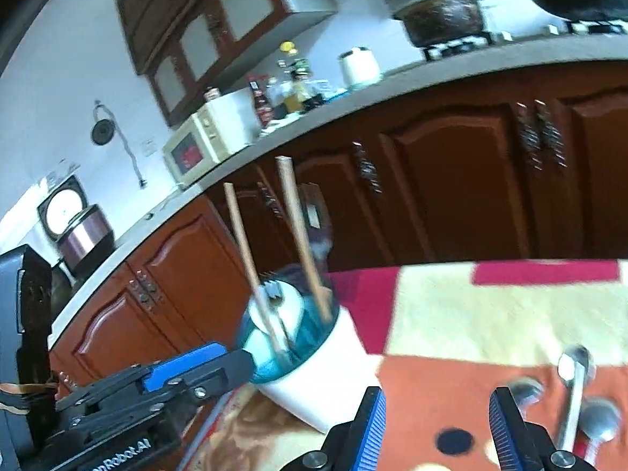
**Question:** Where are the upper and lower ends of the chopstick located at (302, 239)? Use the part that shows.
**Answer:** (282, 155) and (327, 322)

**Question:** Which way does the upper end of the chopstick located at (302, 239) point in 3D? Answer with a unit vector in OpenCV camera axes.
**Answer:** x=-0.25, y=-0.90, z=-0.36

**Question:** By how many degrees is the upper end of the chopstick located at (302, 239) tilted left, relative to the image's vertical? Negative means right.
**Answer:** 15

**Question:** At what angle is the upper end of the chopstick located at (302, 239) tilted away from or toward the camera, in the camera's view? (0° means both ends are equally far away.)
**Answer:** toward by 23 degrees

